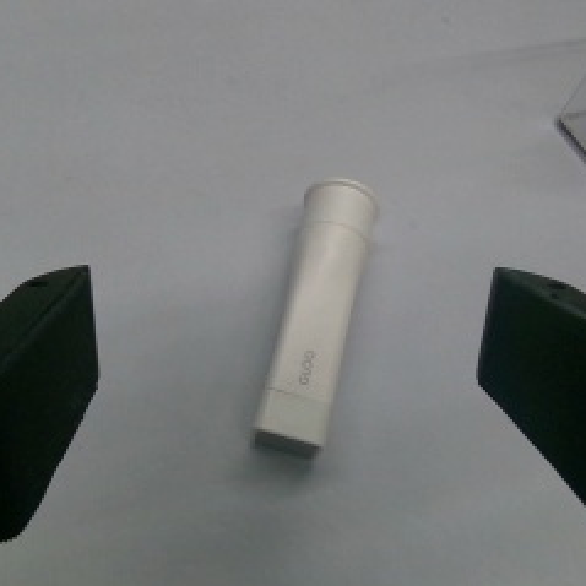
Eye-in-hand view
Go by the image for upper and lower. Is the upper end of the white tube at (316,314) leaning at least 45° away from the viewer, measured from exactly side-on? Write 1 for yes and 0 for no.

0

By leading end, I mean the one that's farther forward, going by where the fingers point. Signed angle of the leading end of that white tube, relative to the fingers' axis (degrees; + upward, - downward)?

44

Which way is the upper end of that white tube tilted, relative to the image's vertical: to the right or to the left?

to the right

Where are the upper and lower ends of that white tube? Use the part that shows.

(346,179) and (287,450)

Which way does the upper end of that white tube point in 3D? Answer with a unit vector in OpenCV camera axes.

x=0.21, y=-0.86, z=0.47

